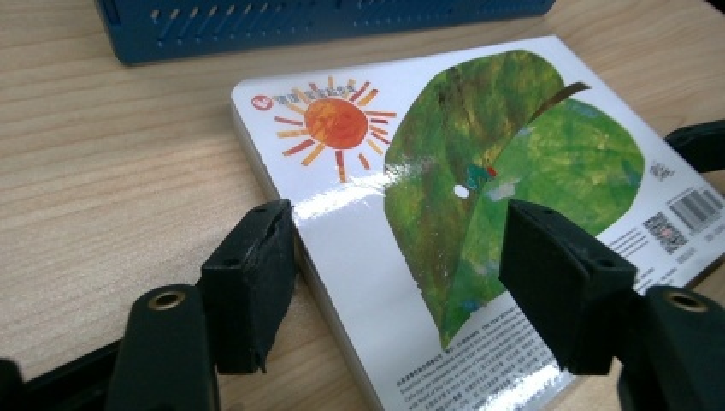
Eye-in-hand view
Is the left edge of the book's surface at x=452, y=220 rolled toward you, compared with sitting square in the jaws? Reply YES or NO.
YES
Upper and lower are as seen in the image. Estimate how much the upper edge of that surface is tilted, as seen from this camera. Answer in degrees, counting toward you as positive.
-29
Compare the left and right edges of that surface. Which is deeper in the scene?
Right.
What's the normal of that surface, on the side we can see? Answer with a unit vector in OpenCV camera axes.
(0.23, -0.47, -0.85)
